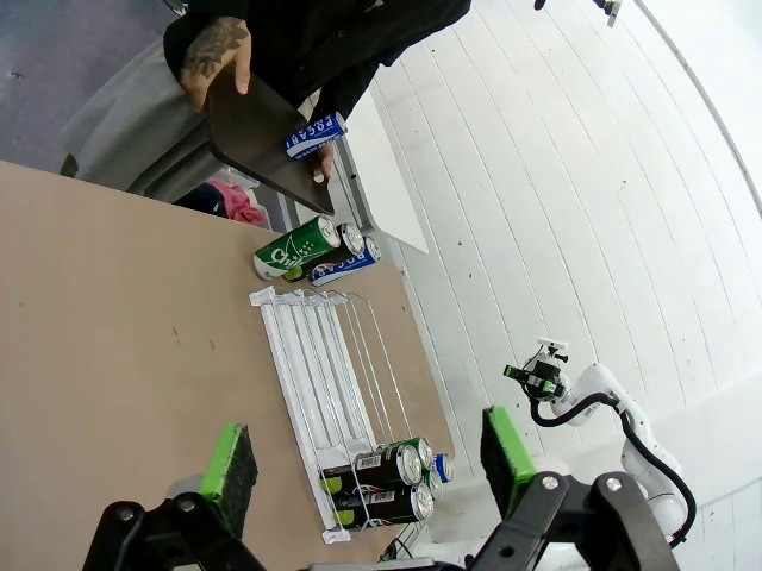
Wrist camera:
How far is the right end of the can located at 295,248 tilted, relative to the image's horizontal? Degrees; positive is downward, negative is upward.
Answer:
-28
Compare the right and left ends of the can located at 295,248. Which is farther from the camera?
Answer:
left
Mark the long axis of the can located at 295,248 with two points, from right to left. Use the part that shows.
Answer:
334,228 and 256,269
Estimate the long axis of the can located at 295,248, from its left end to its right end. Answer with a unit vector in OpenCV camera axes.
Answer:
(0.86, -0.37, -0.35)
